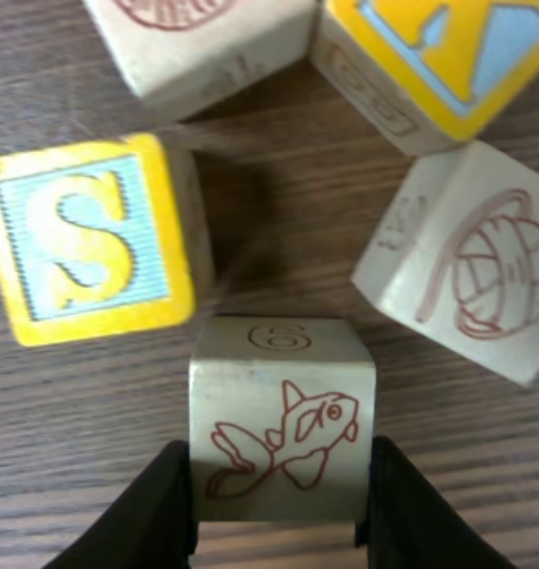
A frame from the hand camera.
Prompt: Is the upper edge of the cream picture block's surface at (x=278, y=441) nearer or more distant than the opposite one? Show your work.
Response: Normal (right, down, forward): (-0.01, 0.08, -1.00)
Result: Nearer

